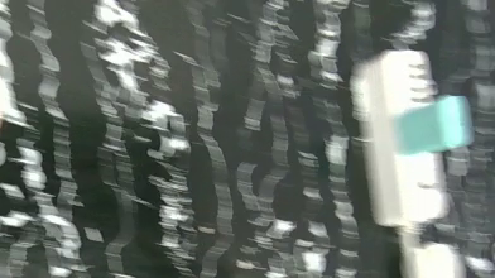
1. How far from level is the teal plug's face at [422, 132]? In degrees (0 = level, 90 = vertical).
89°
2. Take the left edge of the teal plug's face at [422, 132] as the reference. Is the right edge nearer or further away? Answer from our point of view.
nearer
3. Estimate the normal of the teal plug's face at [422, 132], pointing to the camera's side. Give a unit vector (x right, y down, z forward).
x=-0.74, y=0.11, z=-0.67
